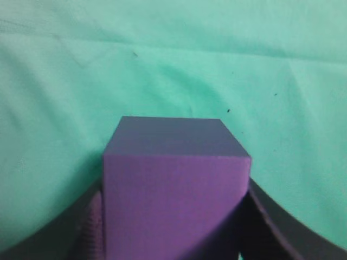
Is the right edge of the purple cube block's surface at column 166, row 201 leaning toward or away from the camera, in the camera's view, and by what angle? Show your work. Normal (right, down, forward): x=0.11, y=0.25, z=-0.96
Result: away by 6°
